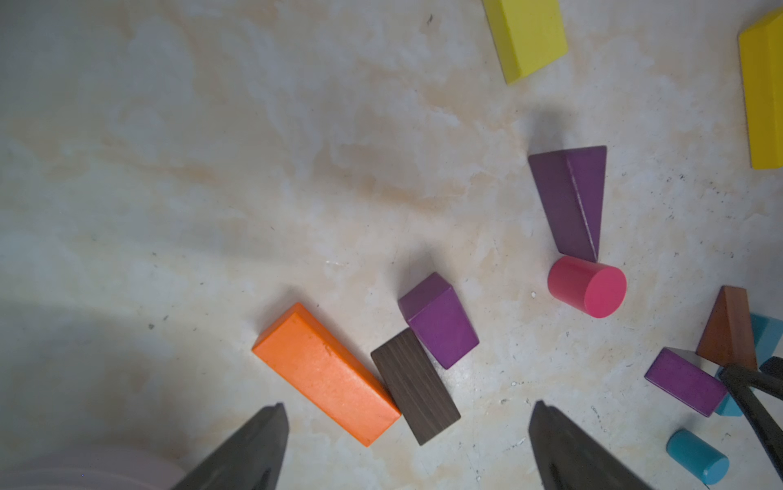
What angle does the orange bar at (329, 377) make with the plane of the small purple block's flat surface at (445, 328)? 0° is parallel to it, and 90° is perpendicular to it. 21 degrees.
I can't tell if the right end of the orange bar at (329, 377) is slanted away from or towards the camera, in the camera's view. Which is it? Away from the camera.
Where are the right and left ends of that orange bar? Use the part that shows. (388, 435) and (272, 321)
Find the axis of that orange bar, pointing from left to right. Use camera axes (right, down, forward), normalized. (0.58, 0.76, 0.28)
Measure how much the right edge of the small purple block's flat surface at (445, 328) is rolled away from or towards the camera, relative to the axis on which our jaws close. Away from the camera by 24 degrees.
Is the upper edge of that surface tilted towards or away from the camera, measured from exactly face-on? Towards the camera.
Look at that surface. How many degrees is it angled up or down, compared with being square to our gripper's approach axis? Down by 8 degrees.
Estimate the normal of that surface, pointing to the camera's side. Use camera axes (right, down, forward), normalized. (0.39, 0.47, -0.79)
